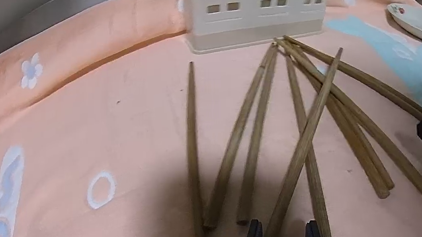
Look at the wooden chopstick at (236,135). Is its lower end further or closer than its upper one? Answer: closer
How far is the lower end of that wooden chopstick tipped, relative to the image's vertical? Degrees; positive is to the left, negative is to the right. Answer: 19
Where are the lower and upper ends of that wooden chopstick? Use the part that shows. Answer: (207,229) and (271,43)
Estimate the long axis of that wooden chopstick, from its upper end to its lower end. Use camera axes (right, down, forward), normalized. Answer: x=-0.31, y=0.66, z=-0.69
